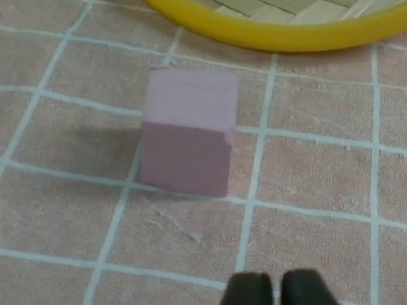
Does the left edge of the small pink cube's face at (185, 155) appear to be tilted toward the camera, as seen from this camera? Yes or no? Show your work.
Normal (right, down, forward): [-0.16, 0.69, -0.71]
Result: no
